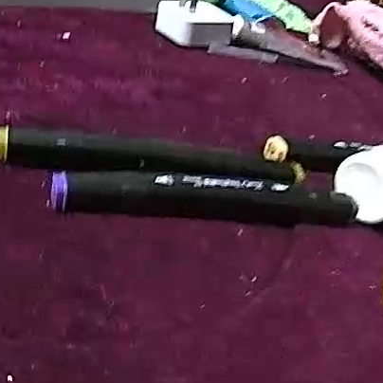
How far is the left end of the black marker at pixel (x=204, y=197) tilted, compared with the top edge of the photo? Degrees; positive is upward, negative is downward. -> 4
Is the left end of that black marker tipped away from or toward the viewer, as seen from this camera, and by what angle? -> 24 degrees toward
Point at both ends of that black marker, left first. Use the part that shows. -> (x=50, y=192) and (x=355, y=213)
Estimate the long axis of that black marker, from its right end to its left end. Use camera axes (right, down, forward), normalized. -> x=-0.93, y=-0.04, z=-0.37
